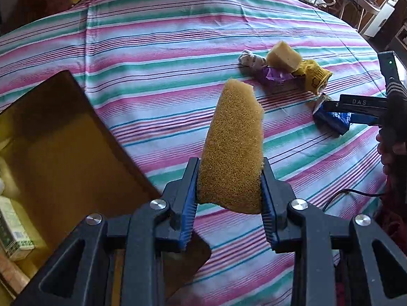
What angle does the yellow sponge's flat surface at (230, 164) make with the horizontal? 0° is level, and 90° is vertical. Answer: 17°
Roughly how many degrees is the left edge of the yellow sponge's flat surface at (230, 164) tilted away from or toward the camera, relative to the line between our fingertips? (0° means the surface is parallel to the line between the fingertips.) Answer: away by 2°
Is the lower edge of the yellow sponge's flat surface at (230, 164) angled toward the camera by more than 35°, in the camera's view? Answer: no
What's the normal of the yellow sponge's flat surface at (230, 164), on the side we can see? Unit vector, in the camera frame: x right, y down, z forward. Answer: (-0.12, -0.42, -0.90)
